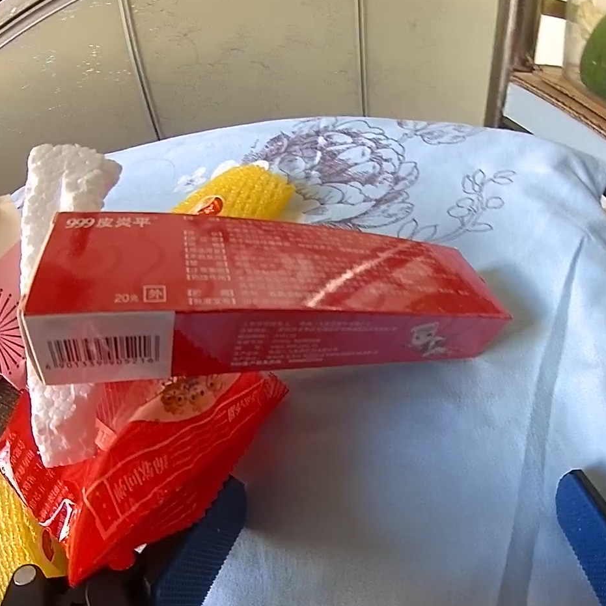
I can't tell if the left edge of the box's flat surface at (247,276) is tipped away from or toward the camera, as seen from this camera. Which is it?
Toward the camera.

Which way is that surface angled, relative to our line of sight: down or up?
Up.

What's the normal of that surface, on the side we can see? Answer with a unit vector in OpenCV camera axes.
x=0.29, y=-0.74, z=-0.61

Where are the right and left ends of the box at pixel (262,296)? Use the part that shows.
(510,310) and (20,300)

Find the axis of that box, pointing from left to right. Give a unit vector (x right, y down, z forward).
x=0.92, y=0.03, z=0.40

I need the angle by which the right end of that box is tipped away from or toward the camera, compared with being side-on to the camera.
27 degrees away from the camera.

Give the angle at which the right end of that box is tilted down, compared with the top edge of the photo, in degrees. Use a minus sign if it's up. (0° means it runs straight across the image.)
1

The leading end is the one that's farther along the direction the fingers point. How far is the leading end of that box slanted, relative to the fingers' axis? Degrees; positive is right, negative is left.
53

